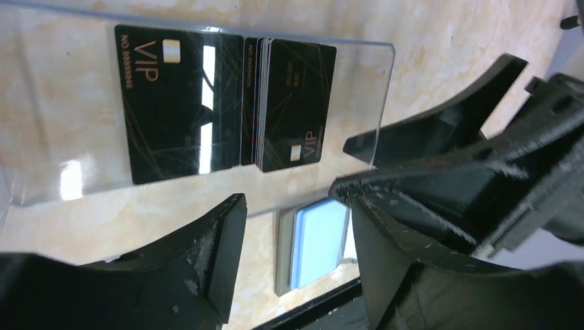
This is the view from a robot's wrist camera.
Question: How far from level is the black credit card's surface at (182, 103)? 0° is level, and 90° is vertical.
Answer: 2°

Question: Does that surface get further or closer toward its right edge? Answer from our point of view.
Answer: further

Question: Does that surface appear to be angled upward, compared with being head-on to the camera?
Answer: no

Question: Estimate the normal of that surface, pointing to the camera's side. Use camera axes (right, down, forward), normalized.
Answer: x=0.58, y=0.40, z=-0.71

